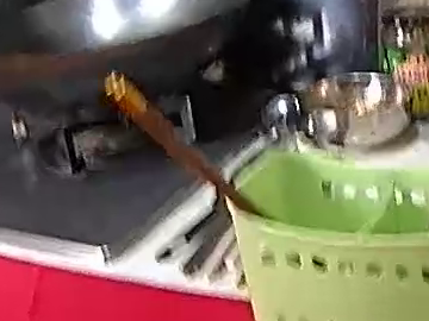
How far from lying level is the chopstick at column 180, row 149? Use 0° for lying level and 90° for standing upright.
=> 53°
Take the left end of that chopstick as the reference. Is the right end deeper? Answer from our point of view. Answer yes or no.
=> yes
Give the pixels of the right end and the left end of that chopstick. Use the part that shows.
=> column 259, row 218 and column 104, row 78
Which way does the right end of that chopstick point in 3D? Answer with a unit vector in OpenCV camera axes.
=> x=0.60, y=0.53, z=0.59
